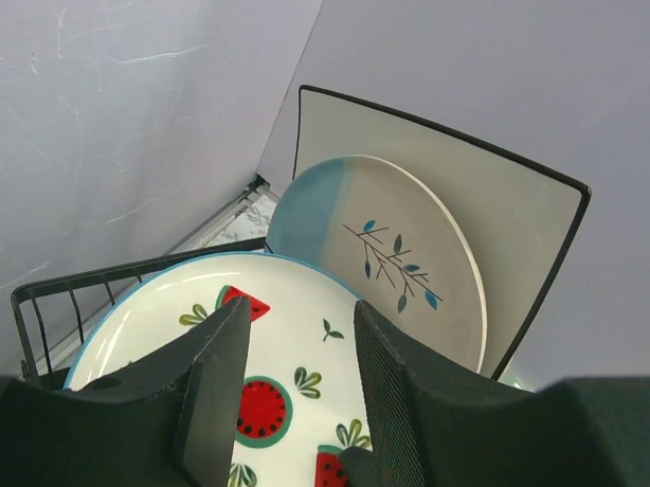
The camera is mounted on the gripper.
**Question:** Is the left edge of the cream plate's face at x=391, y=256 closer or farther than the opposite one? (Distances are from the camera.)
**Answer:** farther

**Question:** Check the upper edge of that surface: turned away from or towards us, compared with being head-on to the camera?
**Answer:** towards

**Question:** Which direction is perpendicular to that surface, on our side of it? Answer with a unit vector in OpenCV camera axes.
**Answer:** [-0.72, 0.14, -0.68]

